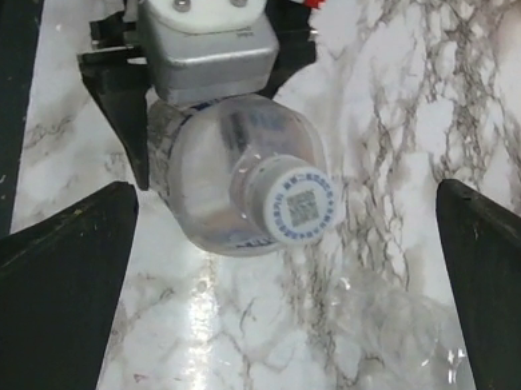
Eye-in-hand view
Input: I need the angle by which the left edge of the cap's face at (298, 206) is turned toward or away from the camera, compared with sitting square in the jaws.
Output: 25° toward
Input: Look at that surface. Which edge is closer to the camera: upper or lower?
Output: upper
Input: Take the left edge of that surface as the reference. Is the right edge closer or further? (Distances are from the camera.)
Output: further
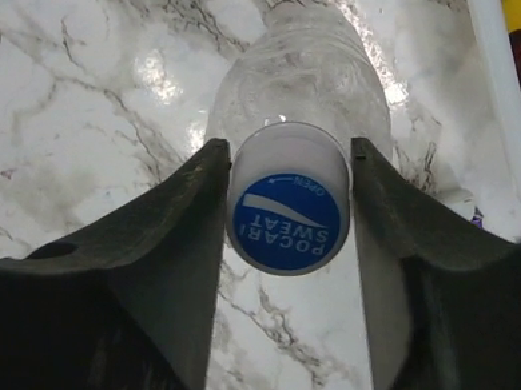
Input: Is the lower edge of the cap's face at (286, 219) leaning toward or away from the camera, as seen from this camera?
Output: away
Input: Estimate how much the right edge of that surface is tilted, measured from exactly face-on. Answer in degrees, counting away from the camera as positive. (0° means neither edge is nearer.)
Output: -1
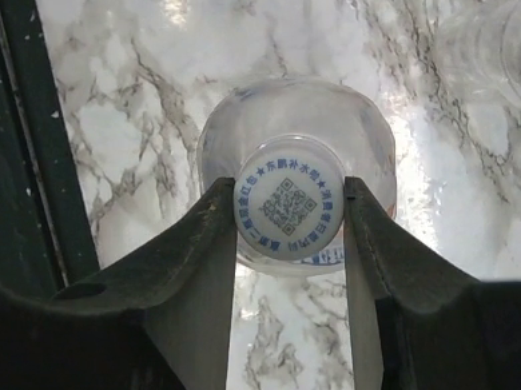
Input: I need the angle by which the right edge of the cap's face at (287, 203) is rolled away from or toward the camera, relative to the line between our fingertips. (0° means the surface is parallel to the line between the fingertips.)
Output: 1° away
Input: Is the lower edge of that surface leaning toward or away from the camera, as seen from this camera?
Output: away
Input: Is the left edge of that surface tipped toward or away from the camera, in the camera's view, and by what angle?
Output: 2° away
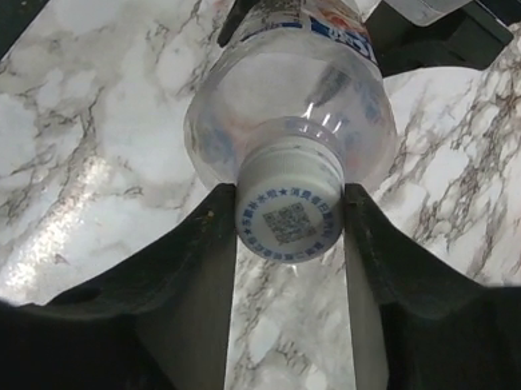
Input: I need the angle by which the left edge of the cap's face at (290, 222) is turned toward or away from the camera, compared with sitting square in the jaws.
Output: 2° toward
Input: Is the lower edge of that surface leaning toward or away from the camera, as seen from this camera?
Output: away
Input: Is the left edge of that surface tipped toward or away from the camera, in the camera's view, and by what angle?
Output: 0°
